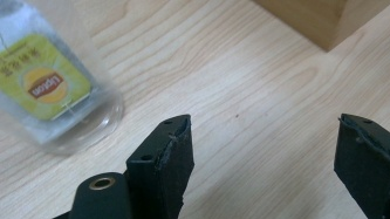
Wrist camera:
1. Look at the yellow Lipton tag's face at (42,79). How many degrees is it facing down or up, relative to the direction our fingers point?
down by 7 degrees
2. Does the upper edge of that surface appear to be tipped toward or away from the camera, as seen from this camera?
toward
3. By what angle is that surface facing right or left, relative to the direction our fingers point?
right by 31 degrees
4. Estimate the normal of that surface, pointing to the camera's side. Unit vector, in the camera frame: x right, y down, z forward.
[0.34, 0.26, -0.90]
